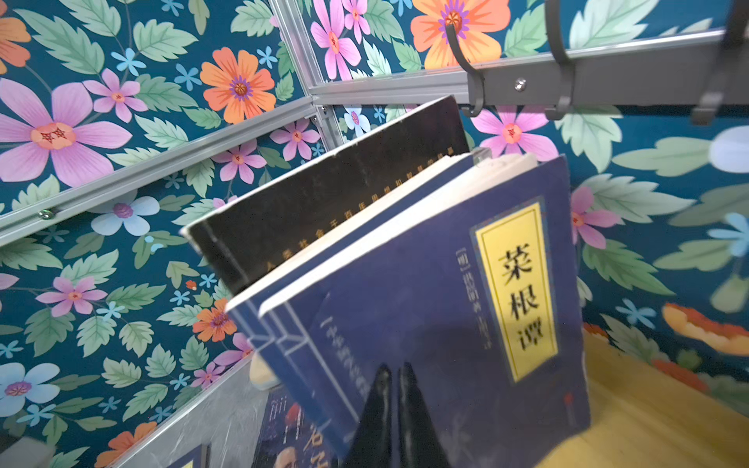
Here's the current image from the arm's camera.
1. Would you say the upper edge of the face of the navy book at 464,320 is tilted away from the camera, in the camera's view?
No
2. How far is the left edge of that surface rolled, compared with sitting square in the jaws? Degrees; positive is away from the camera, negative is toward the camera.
-17
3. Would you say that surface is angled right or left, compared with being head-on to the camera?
Right
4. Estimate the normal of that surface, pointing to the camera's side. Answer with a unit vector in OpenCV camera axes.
x=0.25, y=0.29, z=-0.92
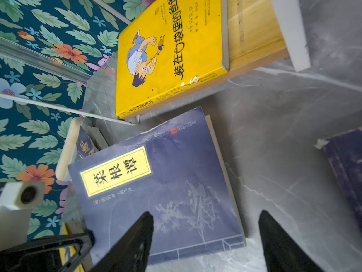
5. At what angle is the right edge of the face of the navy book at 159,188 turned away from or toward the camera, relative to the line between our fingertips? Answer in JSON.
{"direction": "toward", "degrees": 15}
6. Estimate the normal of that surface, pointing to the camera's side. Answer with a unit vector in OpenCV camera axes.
x=-0.38, y=0.00, z=-0.92
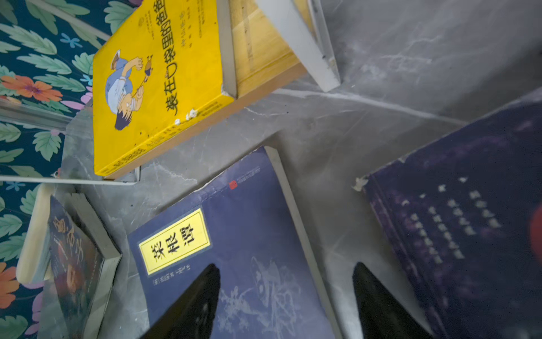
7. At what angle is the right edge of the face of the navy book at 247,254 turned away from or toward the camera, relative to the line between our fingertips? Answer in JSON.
{"direction": "toward", "degrees": 27}
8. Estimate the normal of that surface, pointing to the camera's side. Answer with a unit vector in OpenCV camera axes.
x=-0.50, y=-0.06, z=-0.86
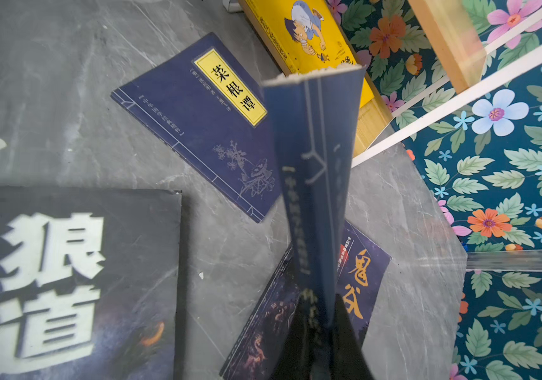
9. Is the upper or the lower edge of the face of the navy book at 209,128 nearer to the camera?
Lower
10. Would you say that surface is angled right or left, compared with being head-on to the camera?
Right
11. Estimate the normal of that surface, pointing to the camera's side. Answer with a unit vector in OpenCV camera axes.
x=0.38, y=-0.18, z=-0.91
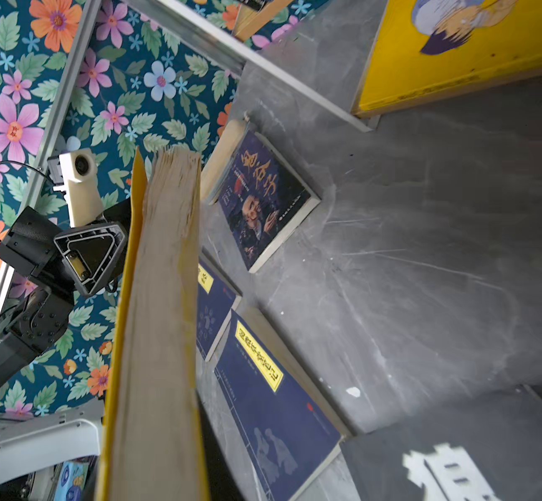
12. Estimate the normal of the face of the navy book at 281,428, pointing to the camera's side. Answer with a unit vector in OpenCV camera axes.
x=-0.73, y=-0.21, z=-0.65
